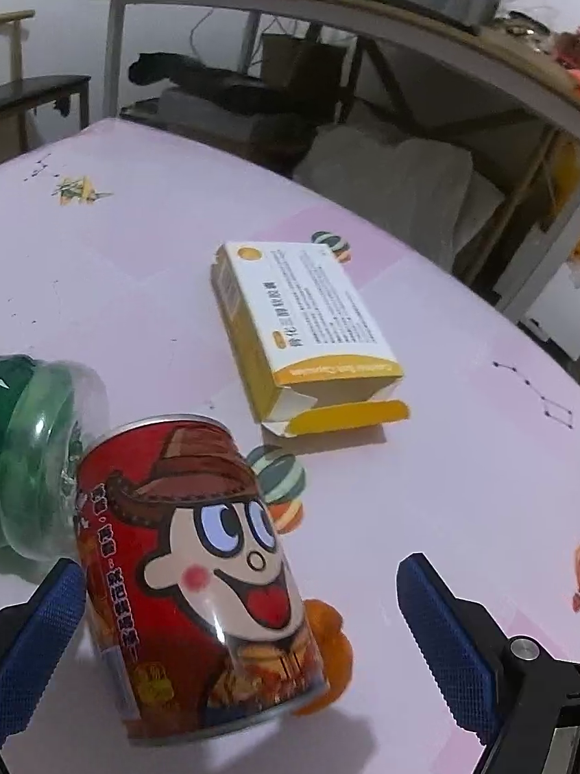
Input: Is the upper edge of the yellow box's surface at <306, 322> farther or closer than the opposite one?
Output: Farther
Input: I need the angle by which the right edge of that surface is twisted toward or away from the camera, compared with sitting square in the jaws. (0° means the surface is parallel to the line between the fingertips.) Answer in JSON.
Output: {"direction": "away", "degrees": 8}
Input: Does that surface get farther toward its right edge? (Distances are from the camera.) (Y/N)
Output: Y
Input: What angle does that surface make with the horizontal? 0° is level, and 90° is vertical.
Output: 1°
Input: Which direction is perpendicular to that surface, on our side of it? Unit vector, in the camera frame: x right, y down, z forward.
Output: (0.23, -0.61, -0.76)
